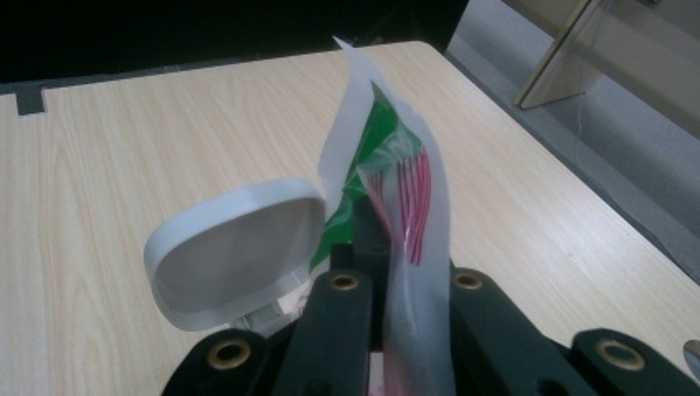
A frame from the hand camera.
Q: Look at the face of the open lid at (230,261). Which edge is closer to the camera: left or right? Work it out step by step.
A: Normal (right, down, forward): [0.54, 0.72, -0.44]
Result: Left
